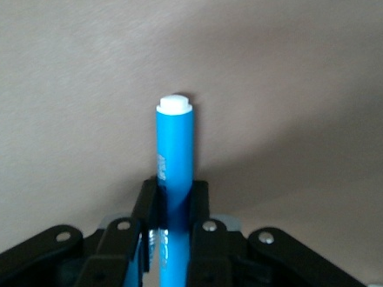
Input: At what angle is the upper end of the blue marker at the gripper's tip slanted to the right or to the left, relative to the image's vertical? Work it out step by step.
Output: Ends: upper (173, 95); lower (175, 286)
Result: 1° to the left.
